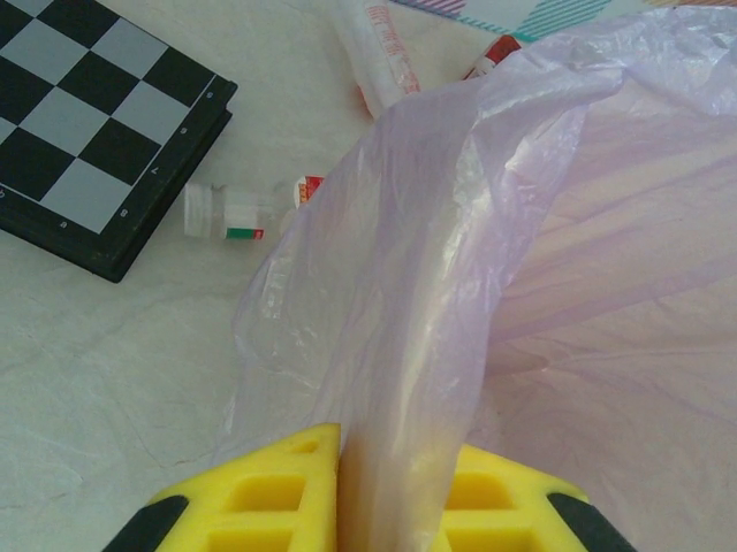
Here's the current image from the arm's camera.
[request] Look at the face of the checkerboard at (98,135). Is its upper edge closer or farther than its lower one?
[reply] Farther
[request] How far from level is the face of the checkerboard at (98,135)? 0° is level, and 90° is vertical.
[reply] 0°
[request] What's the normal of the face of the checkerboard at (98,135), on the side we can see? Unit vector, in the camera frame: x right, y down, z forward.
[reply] x=0.38, y=-0.26, z=-0.89
